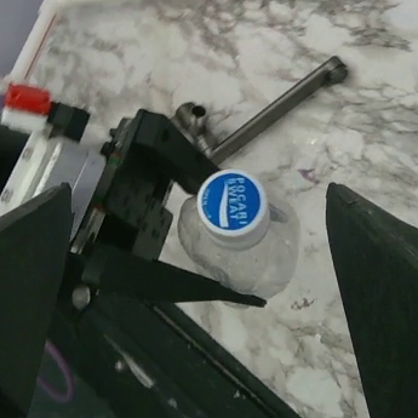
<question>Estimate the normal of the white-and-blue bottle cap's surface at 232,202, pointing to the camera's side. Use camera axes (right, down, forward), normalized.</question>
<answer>x=-0.15, y=-0.20, z=-0.97</answer>
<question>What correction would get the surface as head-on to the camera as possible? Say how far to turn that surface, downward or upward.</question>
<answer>turn it 12 degrees downward</answer>
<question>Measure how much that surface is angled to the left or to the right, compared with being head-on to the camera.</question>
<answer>6 degrees to the left</answer>
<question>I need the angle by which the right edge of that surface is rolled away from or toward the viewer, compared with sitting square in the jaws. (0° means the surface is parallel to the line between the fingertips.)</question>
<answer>7 degrees toward the viewer</answer>
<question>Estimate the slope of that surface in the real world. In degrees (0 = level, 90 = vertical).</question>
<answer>21 degrees</answer>
